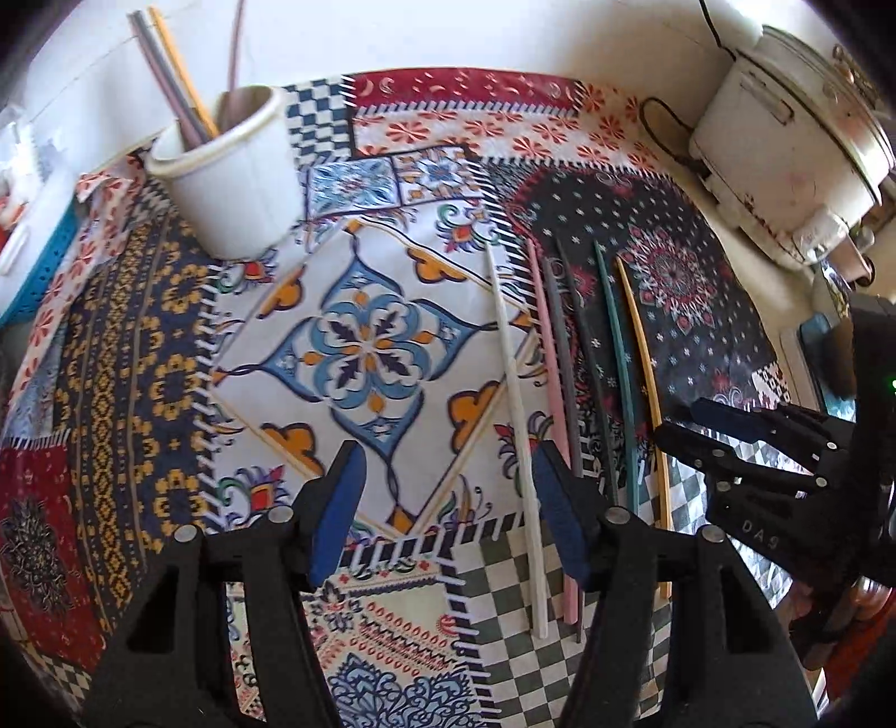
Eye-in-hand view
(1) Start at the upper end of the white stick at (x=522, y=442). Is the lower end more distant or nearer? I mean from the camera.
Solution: Nearer.
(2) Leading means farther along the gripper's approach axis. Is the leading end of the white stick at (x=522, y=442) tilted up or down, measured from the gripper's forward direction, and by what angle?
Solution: 53 degrees up.
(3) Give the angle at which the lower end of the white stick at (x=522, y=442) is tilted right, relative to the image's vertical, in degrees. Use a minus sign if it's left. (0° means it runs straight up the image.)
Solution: 8
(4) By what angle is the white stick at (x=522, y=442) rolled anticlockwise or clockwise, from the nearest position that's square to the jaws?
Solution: 7 degrees anticlockwise.
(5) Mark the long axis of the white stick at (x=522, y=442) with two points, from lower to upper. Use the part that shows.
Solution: (x=541, y=639) and (x=487, y=244)
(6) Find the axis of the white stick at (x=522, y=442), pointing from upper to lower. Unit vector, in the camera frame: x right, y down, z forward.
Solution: x=0.09, y=0.93, z=-0.36
